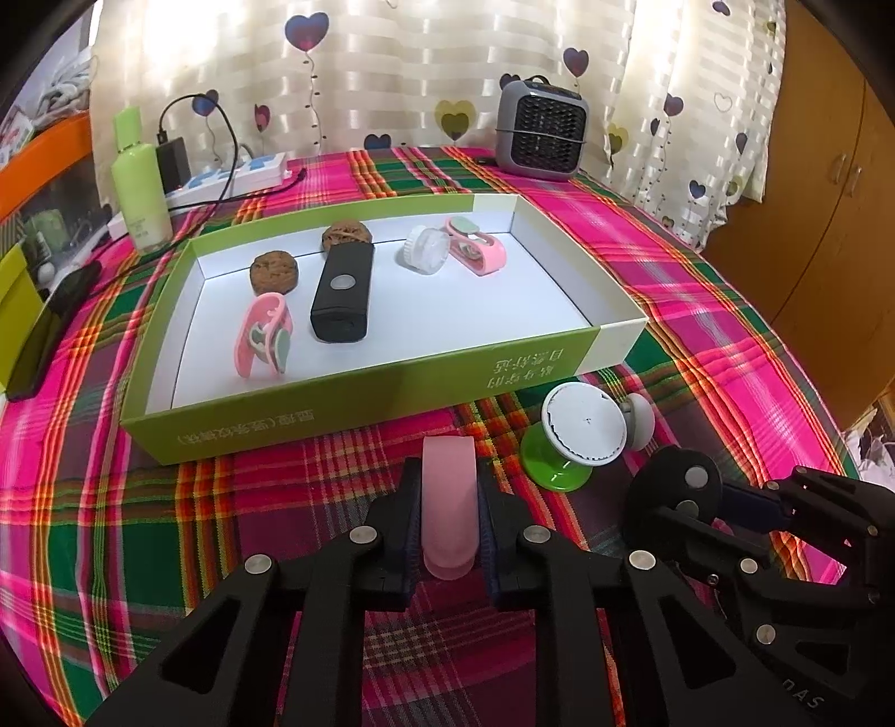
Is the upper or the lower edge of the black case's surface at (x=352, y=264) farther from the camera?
the upper edge
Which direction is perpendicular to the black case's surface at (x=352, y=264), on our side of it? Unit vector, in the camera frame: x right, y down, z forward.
[0.11, -0.64, -0.76]
